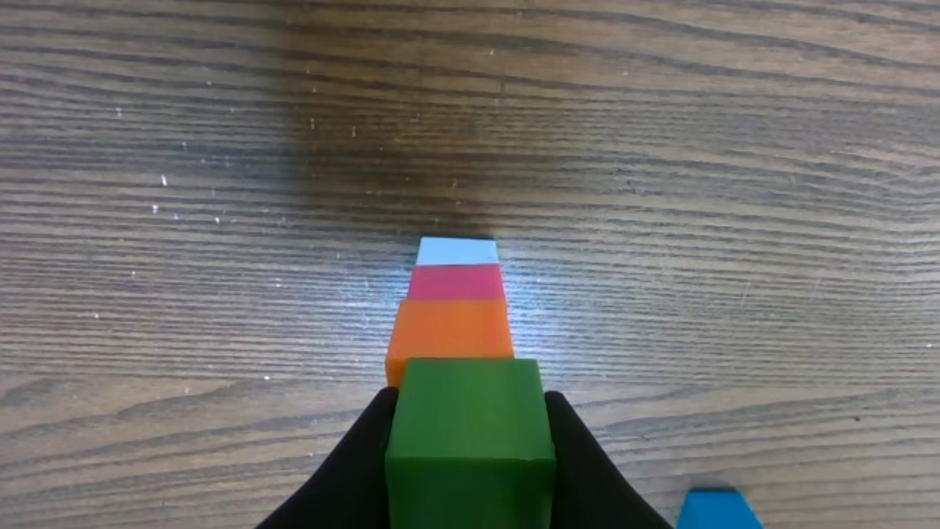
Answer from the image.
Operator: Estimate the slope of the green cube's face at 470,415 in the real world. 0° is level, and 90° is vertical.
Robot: 81 degrees
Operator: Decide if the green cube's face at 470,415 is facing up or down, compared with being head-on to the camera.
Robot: Up
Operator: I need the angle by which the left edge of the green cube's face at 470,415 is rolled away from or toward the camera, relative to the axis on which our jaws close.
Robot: 1 degree away
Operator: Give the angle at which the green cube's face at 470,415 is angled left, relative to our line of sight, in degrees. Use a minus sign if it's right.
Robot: -1
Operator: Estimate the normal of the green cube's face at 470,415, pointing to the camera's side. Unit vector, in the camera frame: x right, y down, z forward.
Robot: (0.01, -0.86, -0.51)
